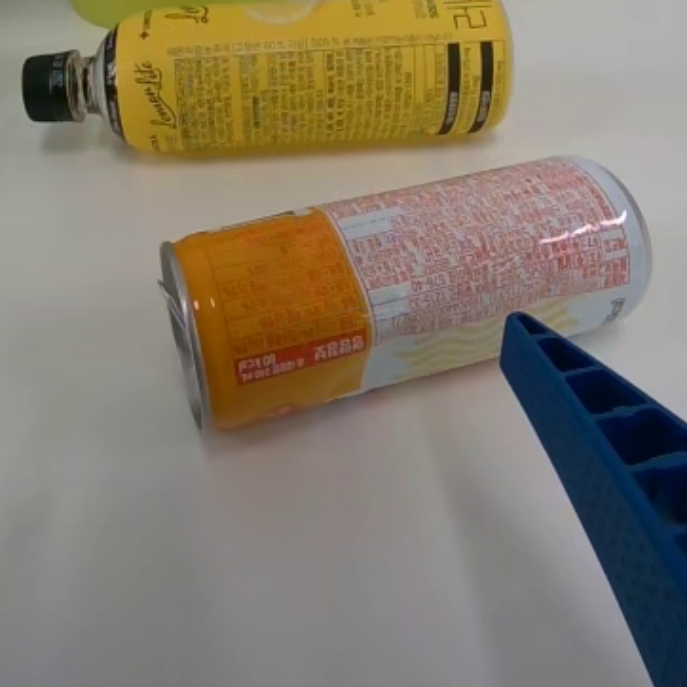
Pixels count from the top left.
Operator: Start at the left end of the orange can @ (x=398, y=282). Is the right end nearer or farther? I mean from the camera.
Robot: farther
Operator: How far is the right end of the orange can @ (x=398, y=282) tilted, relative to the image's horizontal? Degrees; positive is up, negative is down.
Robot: 17
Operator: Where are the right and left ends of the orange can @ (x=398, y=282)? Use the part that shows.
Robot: (x=638, y=210) and (x=176, y=347)
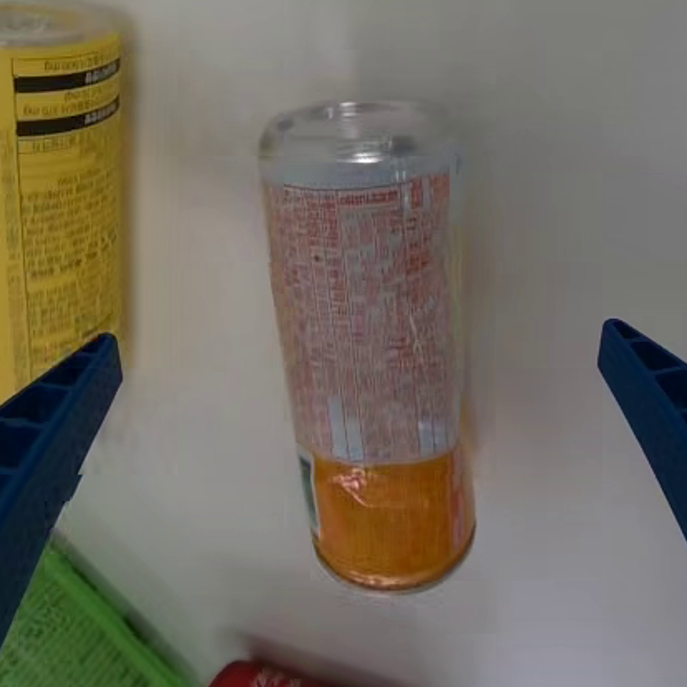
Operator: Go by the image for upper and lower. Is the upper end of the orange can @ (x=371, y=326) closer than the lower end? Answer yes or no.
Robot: yes
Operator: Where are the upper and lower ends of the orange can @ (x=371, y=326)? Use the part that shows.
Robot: (x=349, y=102) and (x=397, y=590)
